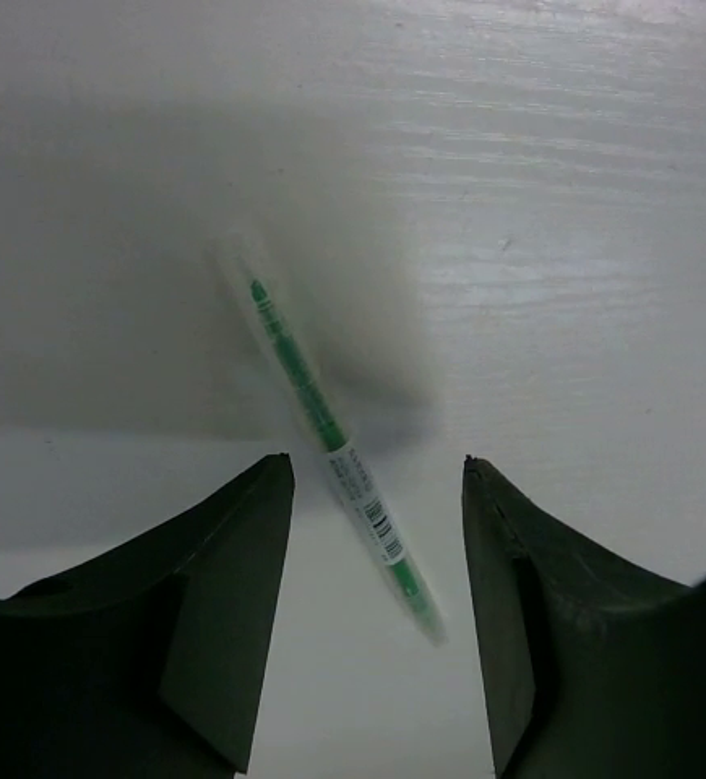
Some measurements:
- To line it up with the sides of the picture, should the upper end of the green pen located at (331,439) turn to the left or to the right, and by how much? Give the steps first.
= Ends: upper (226,236); lower (437,643)
Result: turn it 27 degrees right
